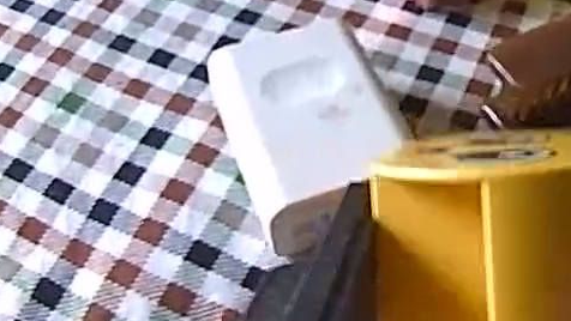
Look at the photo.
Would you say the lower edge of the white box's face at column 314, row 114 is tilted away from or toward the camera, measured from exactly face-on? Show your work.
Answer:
Normal (right, down, forward): (-0.06, -0.61, -0.79)
Result: Toward the camera
